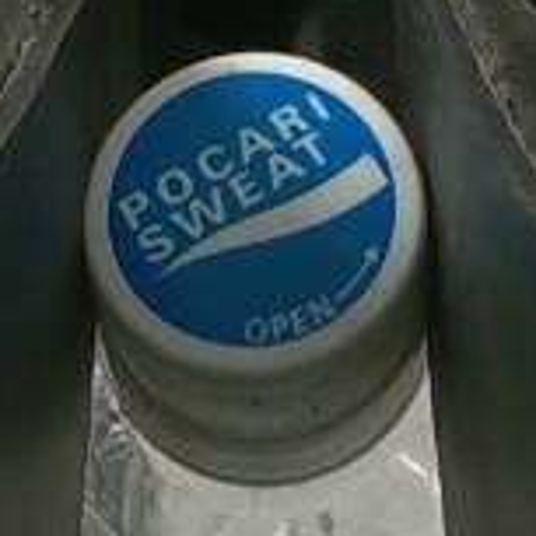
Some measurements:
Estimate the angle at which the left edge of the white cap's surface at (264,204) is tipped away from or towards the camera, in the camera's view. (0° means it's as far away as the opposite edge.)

6° away

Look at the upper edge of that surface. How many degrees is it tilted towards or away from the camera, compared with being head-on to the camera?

21° away

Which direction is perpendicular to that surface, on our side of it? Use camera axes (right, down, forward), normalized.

(-0.09, -0.32, -0.94)

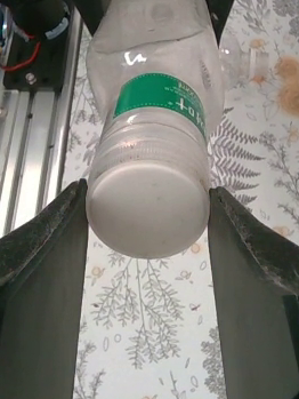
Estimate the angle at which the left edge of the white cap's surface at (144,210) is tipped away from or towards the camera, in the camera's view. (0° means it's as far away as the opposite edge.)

1° away

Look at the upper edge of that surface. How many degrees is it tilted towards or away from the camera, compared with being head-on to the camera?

35° towards

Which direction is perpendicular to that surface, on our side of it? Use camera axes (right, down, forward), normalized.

(0.00, 0.56, -0.83)

